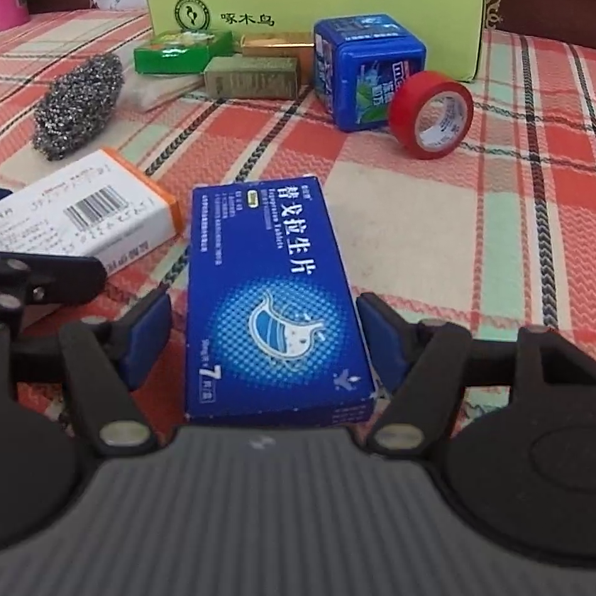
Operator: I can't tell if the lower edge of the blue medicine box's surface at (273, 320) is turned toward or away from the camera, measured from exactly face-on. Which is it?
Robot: toward
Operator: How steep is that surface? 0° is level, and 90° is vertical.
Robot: 1 degree
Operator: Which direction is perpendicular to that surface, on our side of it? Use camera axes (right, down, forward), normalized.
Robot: (-0.01, -0.61, -0.79)
